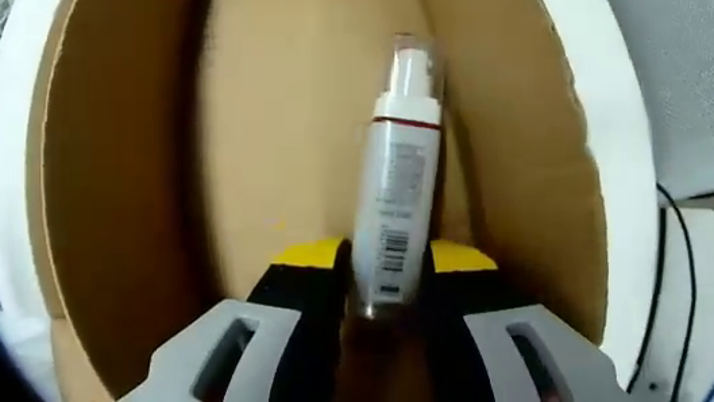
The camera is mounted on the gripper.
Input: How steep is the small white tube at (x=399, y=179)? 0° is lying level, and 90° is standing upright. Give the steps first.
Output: Ends: lower (x=376, y=319); upper (x=418, y=36)
Axis, upper to lower (right, down, forward): x=-0.17, y=0.99, z=-0.01
Up: x=-0.02, y=0.06, z=-1.00
Result: 4 degrees
